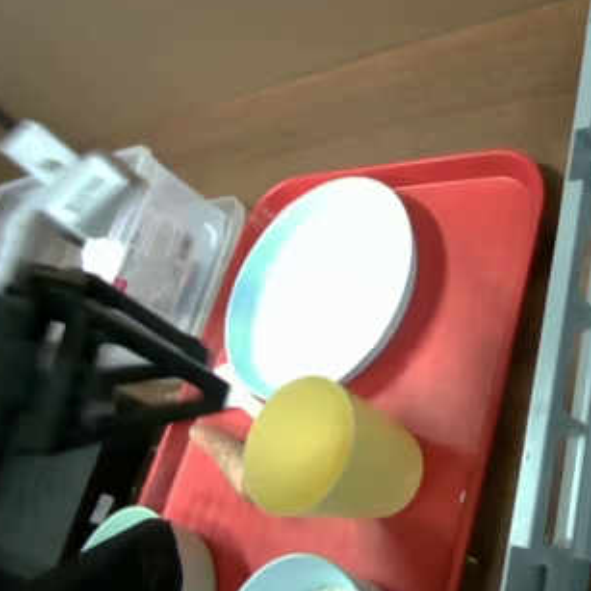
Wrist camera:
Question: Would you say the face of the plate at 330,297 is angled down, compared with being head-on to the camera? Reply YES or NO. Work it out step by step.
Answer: Normal (right, down, forward): (-0.68, -0.39, -0.62)
Result: NO

